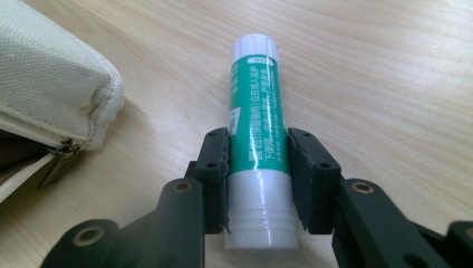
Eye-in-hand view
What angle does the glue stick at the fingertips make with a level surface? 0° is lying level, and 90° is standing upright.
2°.
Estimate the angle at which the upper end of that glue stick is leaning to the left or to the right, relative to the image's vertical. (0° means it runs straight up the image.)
3° left.
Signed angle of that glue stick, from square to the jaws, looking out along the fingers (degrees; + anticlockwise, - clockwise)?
1
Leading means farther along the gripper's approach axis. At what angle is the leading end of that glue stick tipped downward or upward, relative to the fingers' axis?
47° up.
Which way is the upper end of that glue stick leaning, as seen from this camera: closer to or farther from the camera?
Farther.
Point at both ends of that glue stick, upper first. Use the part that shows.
column 252, row 34 and column 262, row 248
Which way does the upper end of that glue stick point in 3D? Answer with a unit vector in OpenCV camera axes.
x=-0.01, y=-0.90, z=0.43
